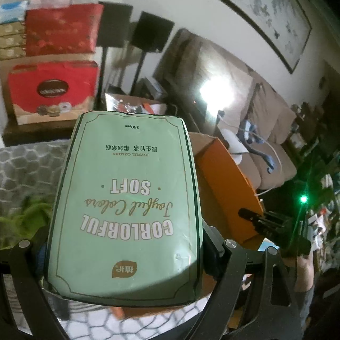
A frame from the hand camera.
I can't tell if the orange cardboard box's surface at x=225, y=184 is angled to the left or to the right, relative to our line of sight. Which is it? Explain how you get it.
Normal (right, down, forward): [-0.75, 0.01, -0.66]
Result: Left

